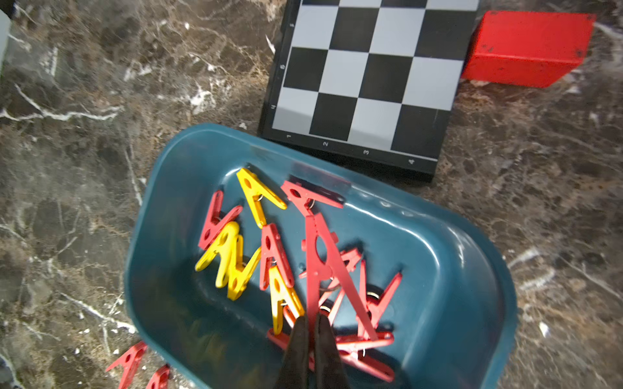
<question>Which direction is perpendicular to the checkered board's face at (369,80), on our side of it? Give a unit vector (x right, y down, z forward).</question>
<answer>[-0.26, -0.05, -0.96]</answer>
